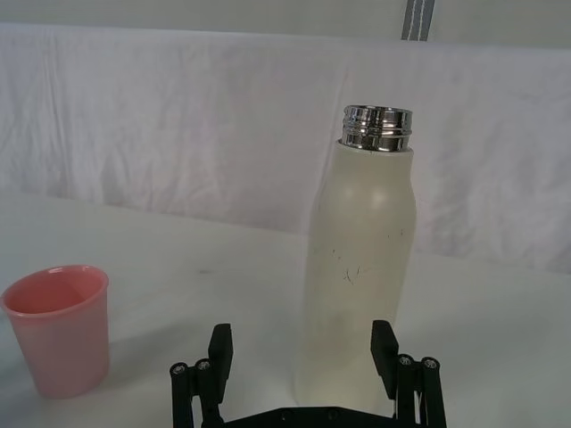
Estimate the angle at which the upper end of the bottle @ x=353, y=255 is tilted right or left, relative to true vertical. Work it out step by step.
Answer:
Ends: upper x=382, y=106; lower x=323, y=412
Axis, lower to upper (right, down, forward): (0.12, -0.95, -0.28)
Up: (0.06, -0.93, -0.35)
Result: Right by 2°.
